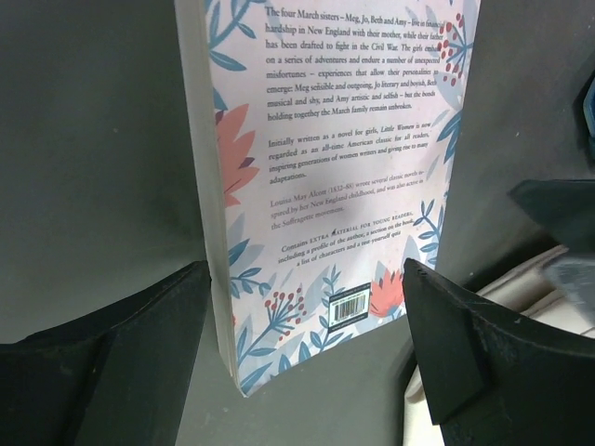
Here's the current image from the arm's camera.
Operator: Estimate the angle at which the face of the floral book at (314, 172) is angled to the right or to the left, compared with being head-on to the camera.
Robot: right by 34 deg
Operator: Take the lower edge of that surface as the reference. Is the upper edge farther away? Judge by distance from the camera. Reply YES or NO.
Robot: NO
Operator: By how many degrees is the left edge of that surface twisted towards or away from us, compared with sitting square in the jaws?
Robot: towards by 32 deg
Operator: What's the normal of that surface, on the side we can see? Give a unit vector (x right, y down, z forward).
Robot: [0.51, 0.34, -0.79]
